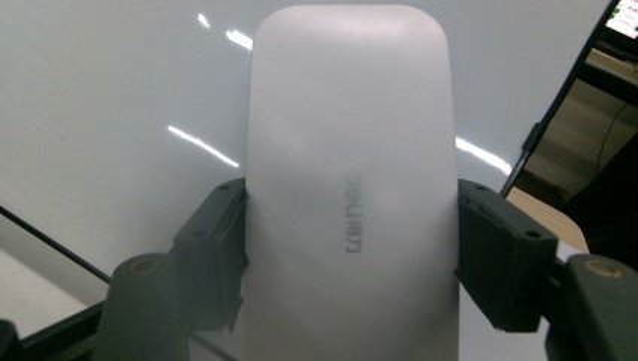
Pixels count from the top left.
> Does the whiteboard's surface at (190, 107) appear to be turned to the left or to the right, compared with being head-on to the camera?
left
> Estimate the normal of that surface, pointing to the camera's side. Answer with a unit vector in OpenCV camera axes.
[-0.09, -0.04, -1.00]
